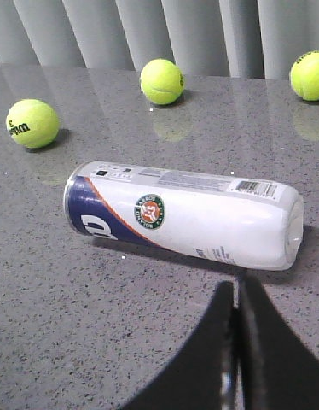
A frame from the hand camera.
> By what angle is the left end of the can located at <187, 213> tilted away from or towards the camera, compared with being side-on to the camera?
29 deg away from the camera
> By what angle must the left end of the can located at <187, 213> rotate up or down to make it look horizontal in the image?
Turn it 10 deg down
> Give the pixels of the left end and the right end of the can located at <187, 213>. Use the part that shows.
<64, 192> and <302, 233>
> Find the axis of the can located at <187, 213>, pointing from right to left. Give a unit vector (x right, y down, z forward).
x=-0.85, y=-0.15, z=0.50
